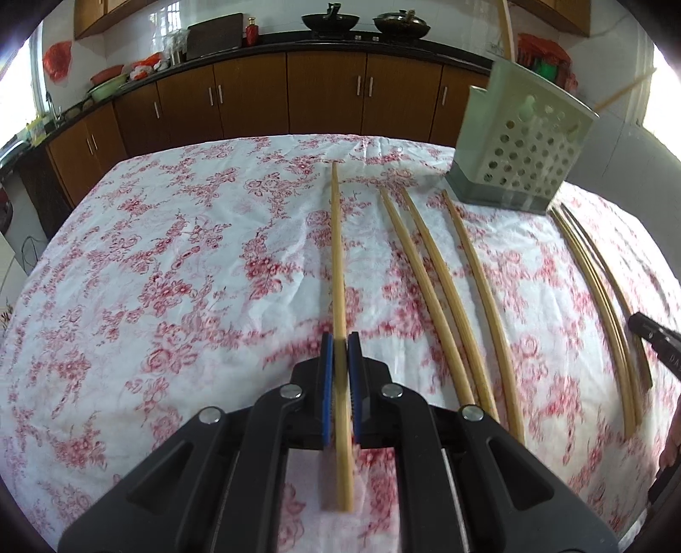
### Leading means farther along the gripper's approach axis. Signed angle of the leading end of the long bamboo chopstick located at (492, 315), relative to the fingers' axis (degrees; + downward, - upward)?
-36

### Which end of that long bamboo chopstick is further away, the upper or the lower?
the upper end

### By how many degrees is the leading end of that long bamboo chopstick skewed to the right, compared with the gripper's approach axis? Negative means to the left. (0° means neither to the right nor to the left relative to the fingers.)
2

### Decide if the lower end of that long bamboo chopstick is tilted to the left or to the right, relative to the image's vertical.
to the right

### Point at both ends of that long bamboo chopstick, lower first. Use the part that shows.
(518, 445) and (442, 190)

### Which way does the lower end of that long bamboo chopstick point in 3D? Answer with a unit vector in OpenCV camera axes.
x=-0.02, y=0.78, z=-0.63

